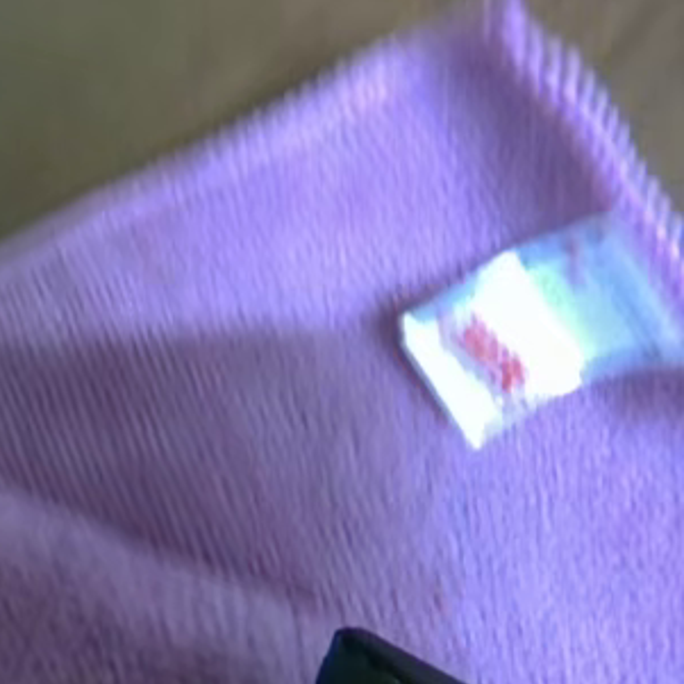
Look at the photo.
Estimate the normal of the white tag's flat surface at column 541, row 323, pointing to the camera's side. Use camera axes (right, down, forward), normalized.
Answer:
[0.20, -0.27, -0.94]
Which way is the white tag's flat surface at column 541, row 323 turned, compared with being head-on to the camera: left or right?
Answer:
Right
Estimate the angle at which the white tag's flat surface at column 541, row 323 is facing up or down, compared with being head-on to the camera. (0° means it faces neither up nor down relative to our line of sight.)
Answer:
18 degrees up
